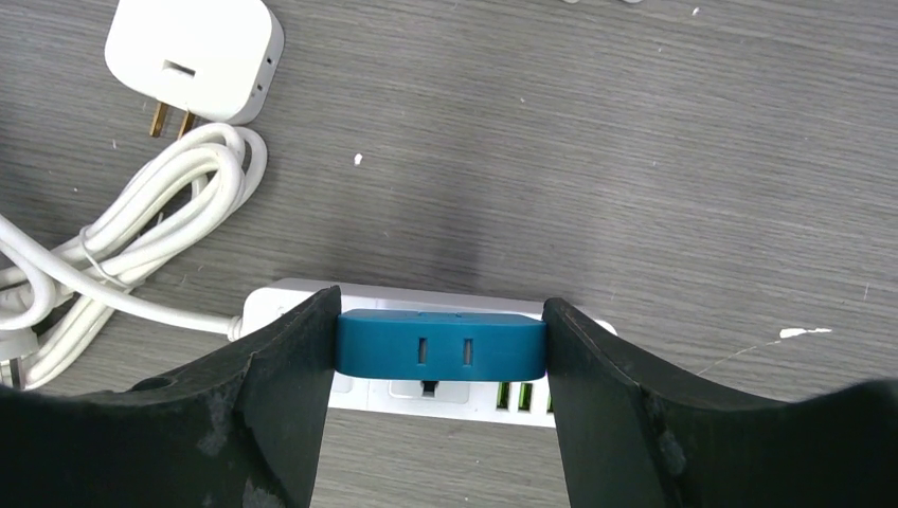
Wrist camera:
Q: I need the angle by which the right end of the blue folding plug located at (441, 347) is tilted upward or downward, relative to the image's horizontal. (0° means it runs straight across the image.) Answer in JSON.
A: {"direction": "down", "degrees": 3}
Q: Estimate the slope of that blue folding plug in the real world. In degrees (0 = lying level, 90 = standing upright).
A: 3 degrees
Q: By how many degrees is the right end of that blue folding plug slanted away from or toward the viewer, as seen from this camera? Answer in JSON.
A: {"direction": "away", "degrees": 4}
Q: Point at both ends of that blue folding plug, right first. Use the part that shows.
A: (545, 352) and (336, 341)
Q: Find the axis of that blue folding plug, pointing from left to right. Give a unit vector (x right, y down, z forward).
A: x=1.00, y=0.07, z=0.07
